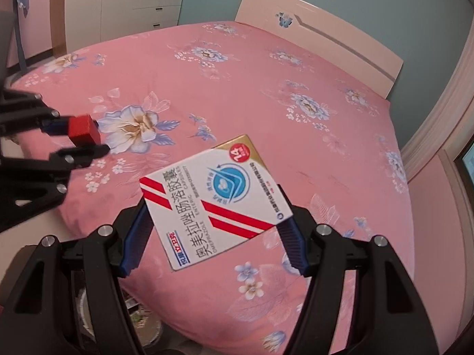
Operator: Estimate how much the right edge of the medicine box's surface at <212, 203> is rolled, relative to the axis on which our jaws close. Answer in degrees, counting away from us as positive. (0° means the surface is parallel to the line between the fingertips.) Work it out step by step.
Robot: Normal (right, down, forward): (0.08, -0.25, -0.97)
Line between the fingertips: (0.99, -0.01, 0.11)
Result: -1
